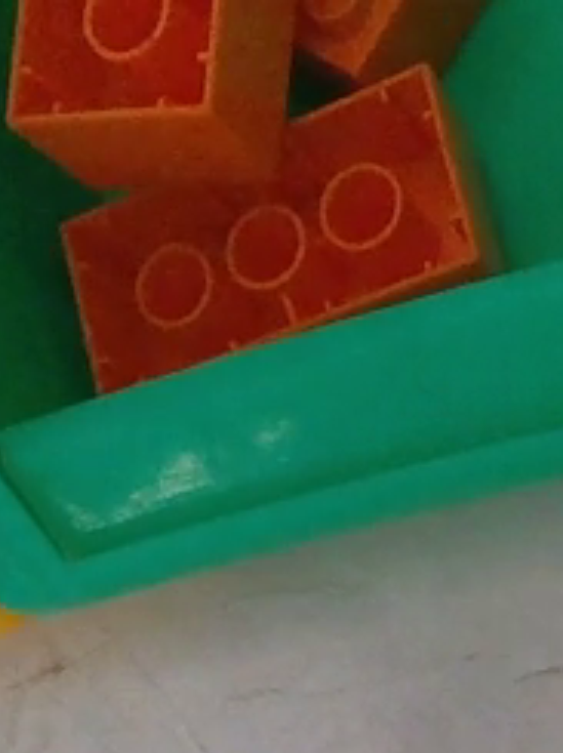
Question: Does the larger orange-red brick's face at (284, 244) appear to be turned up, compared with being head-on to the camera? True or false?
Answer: true

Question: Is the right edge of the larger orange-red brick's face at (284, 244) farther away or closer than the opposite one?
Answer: closer

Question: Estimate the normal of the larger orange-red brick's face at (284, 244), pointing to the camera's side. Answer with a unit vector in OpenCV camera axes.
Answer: [-0.43, -0.24, -0.87]

